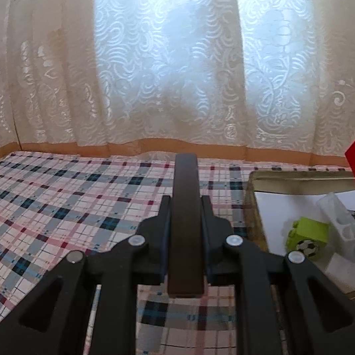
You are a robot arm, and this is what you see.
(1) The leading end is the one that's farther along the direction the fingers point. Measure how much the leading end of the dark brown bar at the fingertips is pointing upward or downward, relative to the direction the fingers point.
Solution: Up by 22 degrees
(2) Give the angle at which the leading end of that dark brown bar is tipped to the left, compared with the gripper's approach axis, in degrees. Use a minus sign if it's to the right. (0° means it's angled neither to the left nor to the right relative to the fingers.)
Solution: -1
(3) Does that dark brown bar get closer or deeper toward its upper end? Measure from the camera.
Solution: Deeper
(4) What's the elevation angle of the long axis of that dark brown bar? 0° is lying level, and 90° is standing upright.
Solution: 12 degrees
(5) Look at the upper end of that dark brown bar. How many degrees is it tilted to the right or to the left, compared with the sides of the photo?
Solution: 0 degrees
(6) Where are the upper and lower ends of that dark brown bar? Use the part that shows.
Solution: (186, 153) and (185, 297)
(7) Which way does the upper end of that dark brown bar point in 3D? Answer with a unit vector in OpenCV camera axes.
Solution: x=0.03, y=-0.70, z=0.71
